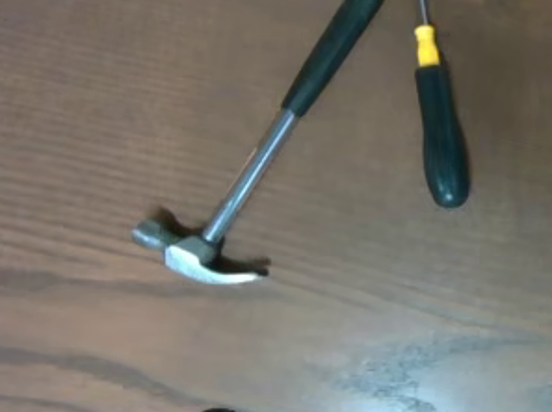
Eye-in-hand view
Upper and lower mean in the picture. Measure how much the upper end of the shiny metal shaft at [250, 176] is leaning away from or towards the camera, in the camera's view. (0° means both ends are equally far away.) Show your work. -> Ends: upper [291, 112]; lower [208, 242]
Axis, lower to upper (right, down, forward): [0.50, -0.86, -0.09]
Result: Towards the camera by 4 degrees
